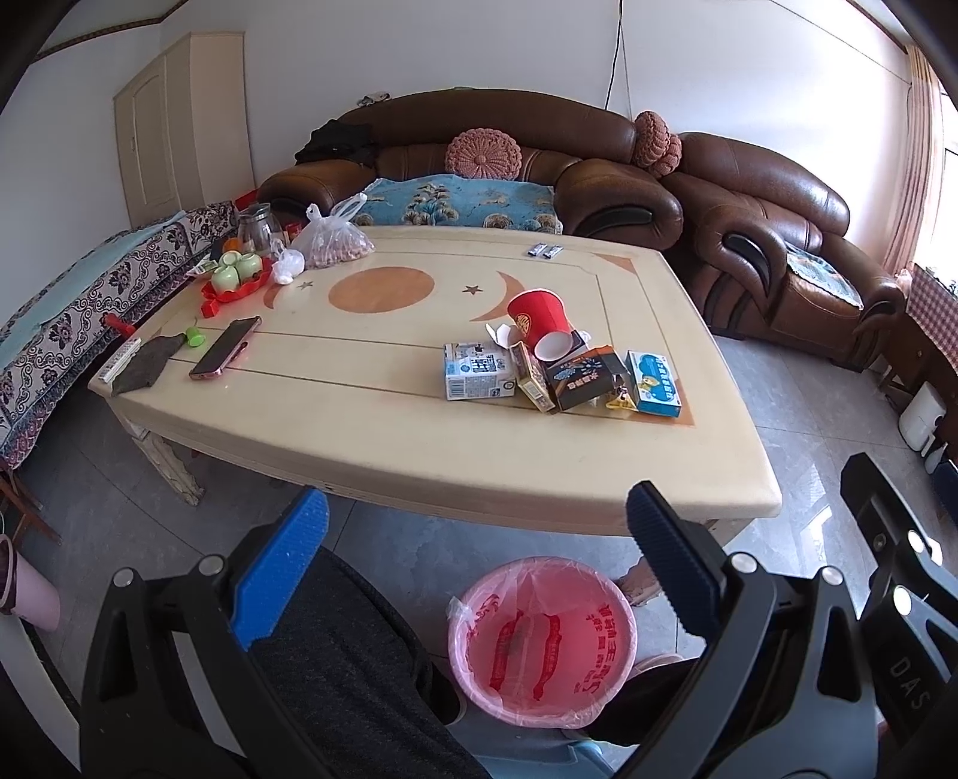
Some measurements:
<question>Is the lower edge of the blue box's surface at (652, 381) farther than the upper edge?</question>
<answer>No.</answer>
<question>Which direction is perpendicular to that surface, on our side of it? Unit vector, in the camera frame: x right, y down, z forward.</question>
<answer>x=0.01, y=-0.75, z=-0.66</answer>
